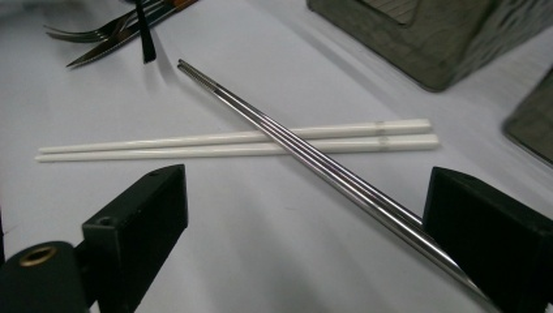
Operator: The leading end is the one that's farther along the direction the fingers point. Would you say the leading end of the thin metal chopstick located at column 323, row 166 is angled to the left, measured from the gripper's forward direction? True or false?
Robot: True
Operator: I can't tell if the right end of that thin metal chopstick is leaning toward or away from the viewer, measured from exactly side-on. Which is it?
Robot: Toward the viewer
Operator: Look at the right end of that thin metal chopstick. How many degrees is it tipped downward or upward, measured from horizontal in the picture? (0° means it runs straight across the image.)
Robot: Downward by 36°
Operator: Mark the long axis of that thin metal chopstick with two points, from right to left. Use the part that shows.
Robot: column 500, row 297 and column 179, row 60
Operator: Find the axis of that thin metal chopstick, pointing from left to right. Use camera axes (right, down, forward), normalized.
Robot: x=0.71, y=0.56, z=-0.44
